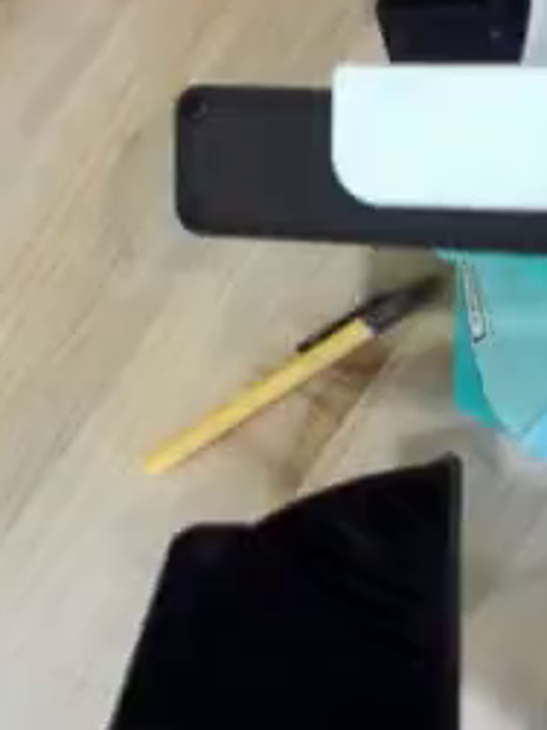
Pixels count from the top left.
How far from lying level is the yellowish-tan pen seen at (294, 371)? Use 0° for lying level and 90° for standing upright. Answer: 0 degrees
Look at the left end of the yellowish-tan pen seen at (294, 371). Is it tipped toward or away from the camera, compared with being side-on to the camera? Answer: away from the camera
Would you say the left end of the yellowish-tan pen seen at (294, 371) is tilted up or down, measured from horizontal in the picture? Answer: down
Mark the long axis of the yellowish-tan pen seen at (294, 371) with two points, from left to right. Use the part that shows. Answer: (146, 472) and (436, 274)
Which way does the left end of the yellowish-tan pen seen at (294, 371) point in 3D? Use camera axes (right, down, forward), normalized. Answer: [-0.81, 0.56, 0.16]
